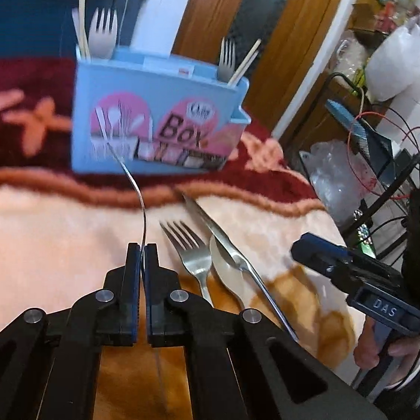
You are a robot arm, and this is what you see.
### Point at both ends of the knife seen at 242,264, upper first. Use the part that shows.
180,189 and 300,340

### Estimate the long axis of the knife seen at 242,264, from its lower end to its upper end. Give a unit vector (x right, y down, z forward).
(-0.64, -0.74, 0.18)

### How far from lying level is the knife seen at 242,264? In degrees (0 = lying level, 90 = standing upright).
0°.

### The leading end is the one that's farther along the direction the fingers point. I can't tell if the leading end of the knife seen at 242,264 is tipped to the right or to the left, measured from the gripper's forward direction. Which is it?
To the left.

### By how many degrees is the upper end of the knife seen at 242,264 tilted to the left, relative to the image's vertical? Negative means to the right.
38

